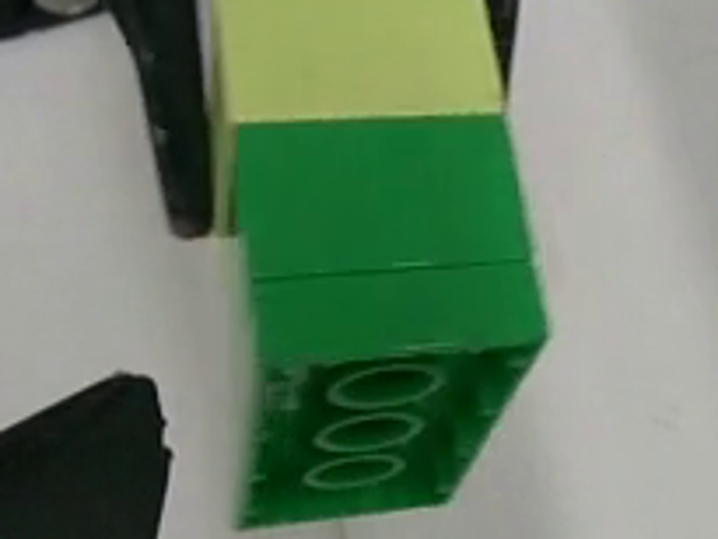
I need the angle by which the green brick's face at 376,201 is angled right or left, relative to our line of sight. Right by 7°.
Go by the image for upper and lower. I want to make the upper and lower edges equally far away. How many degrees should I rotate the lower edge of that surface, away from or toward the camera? Turn it away from the camera by 29°.
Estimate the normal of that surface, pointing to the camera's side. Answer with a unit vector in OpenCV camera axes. x=0.09, y=-0.45, z=-0.89
